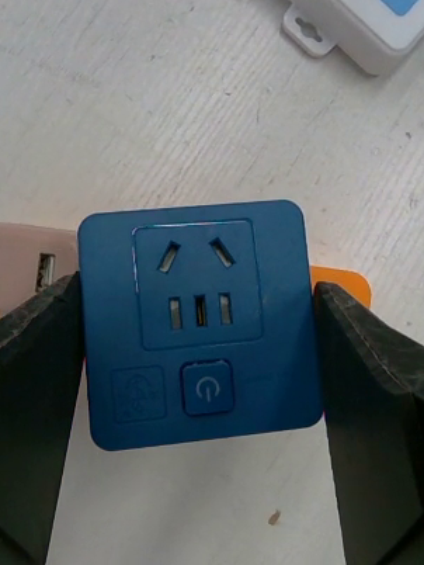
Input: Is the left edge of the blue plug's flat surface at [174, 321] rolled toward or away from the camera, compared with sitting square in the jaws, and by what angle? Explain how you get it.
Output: Normal (right, down, forward): [0.06, -0.13, -0.99]
Line between the fingertips: [1.00, 0.00, -0.03]
Result: 5 degrees toward the camera
